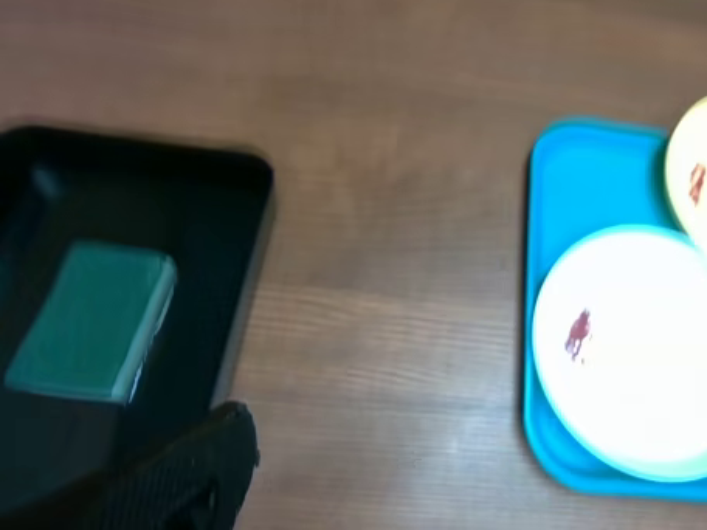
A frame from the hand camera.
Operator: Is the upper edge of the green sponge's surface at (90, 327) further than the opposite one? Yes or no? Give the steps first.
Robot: Normal (right, down, forward): [-0.05, -0.37, -0.93]
Result: Yes
